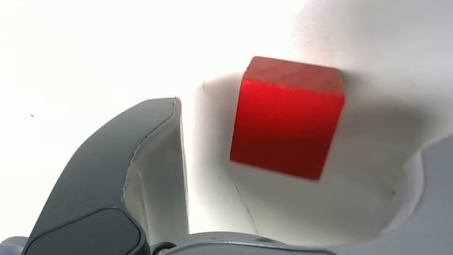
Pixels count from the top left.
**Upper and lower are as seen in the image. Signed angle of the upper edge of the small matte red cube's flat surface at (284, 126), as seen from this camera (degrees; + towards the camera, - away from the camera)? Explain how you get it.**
Normal (right, down, forward): [-0.21, 0.39, -0.90]
Result: 23

